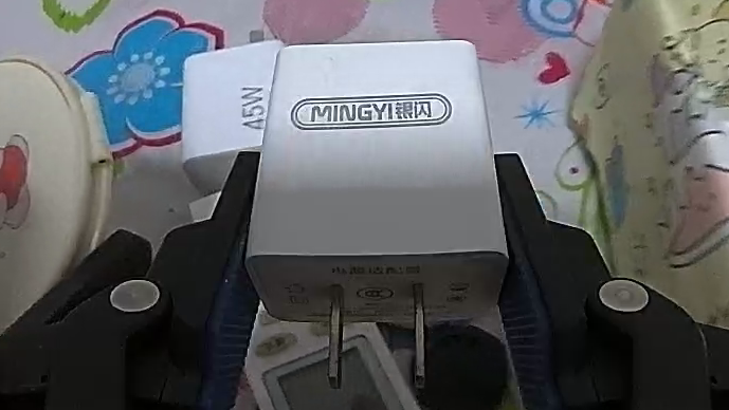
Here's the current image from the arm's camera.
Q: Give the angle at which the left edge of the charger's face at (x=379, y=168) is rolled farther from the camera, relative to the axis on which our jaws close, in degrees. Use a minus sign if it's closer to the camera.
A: 3
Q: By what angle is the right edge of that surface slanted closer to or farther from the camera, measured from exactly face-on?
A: closer to the camera by 4 deg
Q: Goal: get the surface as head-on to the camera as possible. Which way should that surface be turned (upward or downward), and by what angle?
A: turn it downward by 31 deg
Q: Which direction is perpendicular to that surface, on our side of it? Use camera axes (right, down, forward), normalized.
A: x=-0.07, y=-0.47, z=-0.88
